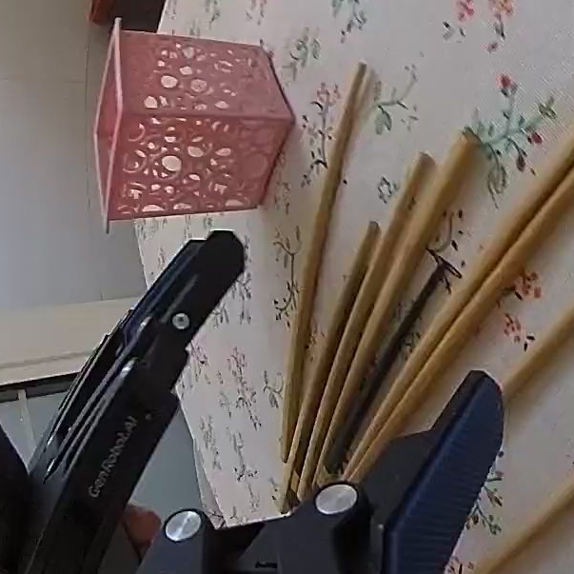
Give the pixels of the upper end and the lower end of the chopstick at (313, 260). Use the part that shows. (367, 64) and (287, 461)
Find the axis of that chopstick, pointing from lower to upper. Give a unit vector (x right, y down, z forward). x=0.16, y=-0.84, z=-0.52
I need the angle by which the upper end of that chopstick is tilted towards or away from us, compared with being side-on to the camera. 32° towards us
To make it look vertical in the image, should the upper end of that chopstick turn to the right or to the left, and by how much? Turn it 11° to the left
